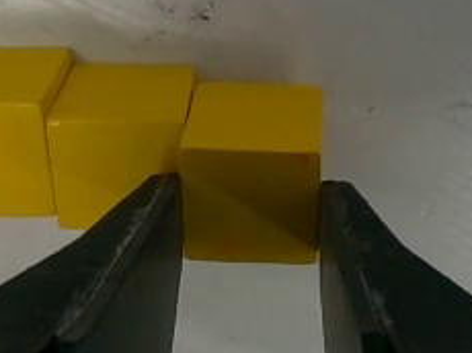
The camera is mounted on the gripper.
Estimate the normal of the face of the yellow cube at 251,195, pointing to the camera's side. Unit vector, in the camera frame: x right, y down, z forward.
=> (-0.08, 0.51, -0.86)
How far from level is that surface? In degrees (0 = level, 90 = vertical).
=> 4 degrees
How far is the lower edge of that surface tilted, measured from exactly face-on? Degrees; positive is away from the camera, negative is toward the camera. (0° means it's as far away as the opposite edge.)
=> 32
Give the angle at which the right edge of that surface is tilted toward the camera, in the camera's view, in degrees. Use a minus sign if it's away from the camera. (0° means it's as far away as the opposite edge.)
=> 4
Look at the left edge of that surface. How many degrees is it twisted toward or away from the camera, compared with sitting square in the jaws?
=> away by 2 degrees
